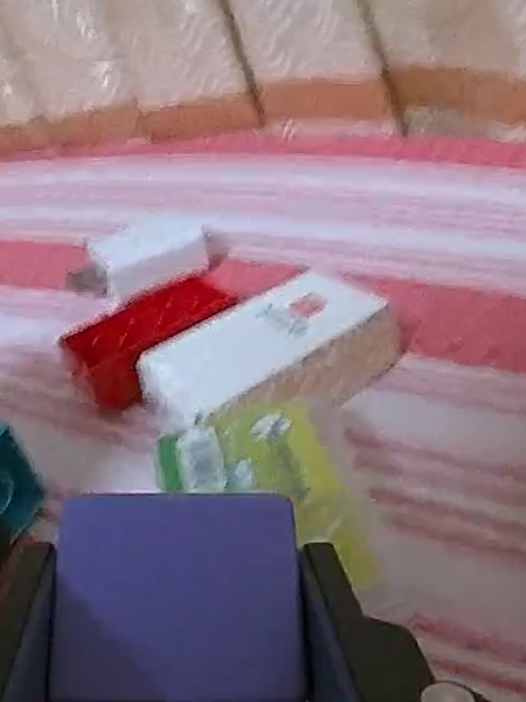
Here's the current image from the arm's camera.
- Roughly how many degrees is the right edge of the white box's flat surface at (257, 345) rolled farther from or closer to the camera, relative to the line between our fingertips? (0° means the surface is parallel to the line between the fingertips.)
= 15 deg closer.
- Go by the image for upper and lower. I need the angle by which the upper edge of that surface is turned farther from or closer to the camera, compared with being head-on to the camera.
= 54 deg farther.
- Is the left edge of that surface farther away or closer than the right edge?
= Farther away.
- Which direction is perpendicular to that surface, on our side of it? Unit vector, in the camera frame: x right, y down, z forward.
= [-0.18, -0.79, -0.58]
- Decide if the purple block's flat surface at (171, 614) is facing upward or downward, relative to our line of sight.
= Up.
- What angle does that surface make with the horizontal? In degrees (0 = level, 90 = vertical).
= 22 deg.
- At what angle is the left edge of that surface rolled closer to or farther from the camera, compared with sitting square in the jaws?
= 2 deg farther.
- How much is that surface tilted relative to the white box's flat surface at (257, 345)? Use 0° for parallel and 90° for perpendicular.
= 21 deg.
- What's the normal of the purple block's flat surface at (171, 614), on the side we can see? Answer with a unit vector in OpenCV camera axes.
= [0.07, -0.61, -0.79]
